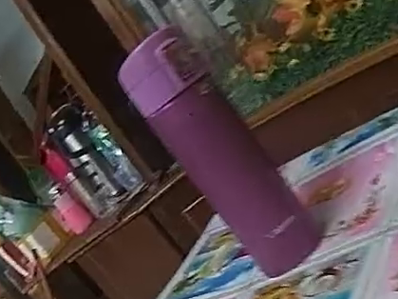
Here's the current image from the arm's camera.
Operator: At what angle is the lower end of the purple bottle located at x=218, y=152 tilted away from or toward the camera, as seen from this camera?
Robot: 11° away from the camera.
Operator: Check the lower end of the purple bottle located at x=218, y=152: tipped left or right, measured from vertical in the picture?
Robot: Right.
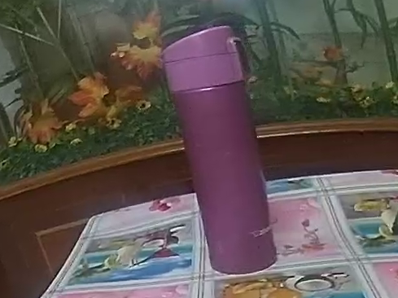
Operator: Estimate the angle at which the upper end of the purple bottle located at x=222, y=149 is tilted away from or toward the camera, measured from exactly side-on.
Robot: 12° toward the camera.
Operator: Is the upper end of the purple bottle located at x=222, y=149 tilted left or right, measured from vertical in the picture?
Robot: Left.
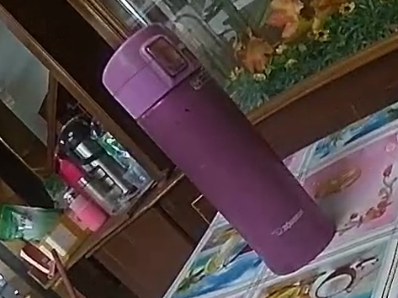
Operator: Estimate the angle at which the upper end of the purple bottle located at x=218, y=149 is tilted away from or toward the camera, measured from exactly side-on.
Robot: 10° toward the camera.
